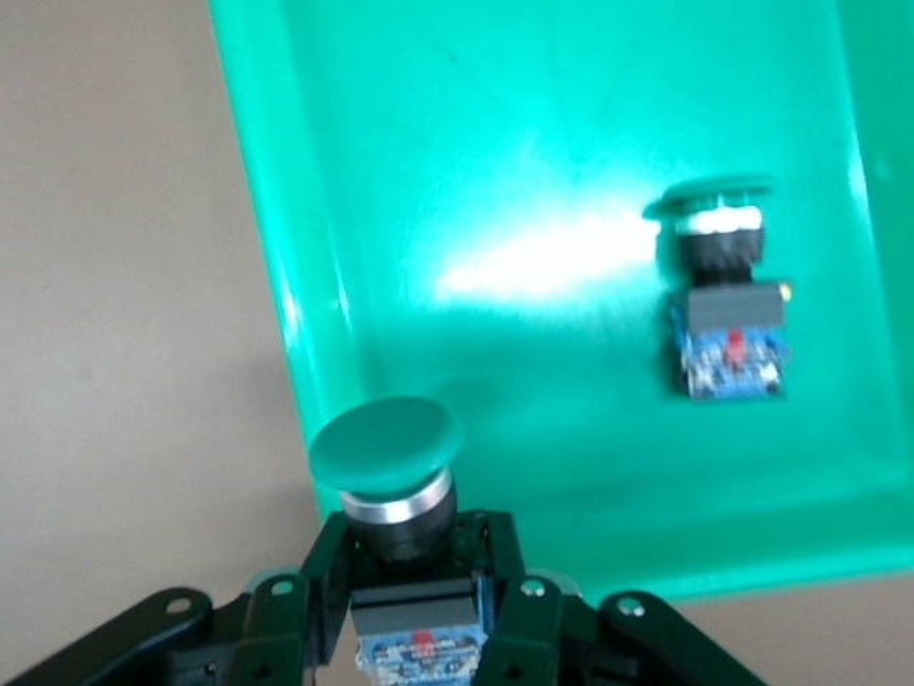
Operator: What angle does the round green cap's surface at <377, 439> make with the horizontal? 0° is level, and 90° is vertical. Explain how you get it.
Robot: Normal (right, down, forward): x=-0.13, y=-0.90, z=-0.41
Up: x=-0.12, y=0.07, z=-0.99
Result: 69 degrees
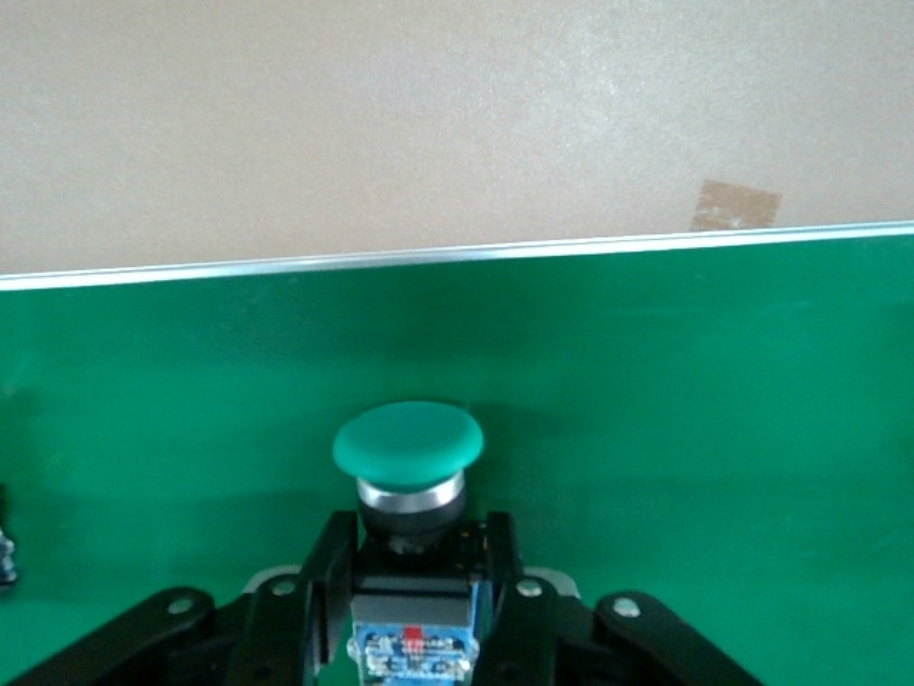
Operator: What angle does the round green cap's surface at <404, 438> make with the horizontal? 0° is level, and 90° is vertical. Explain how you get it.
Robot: Normal (right, down, forward): x=-0.06, y=-0.87, z=-0.49
Up: x=-0.09, y=0.25, z=-0.96
Result: 75 degrees
